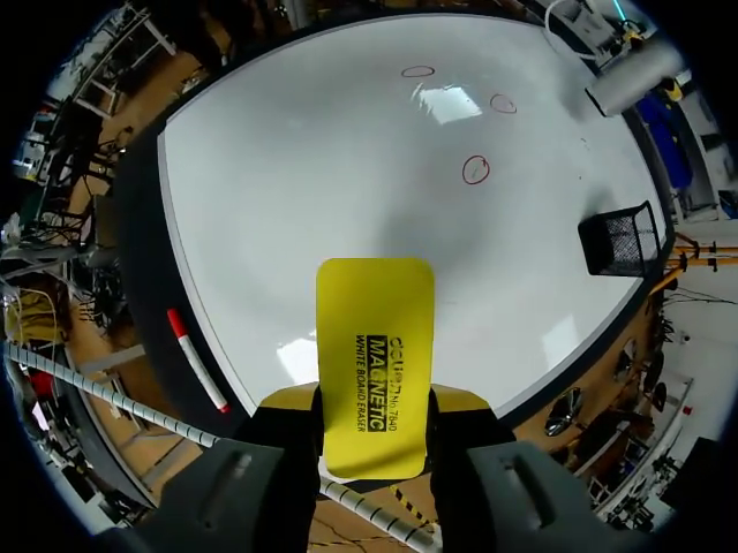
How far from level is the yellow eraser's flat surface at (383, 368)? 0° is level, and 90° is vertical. 8 degrees
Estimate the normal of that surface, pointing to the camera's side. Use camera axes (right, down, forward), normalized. (-0.02, -0.12, -0.99)
